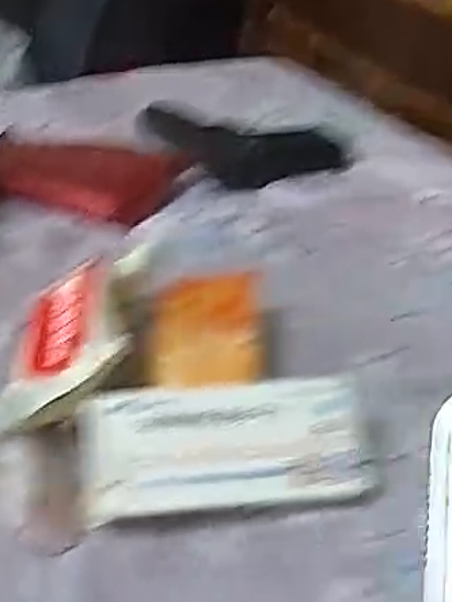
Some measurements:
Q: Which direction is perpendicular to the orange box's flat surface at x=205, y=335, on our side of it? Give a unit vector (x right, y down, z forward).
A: [-0.01, -0.83, -0.55]
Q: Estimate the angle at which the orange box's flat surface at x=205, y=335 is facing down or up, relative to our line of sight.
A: up by 54°
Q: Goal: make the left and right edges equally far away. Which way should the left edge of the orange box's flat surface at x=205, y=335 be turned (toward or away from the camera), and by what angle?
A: turn it toward the camera by 3°
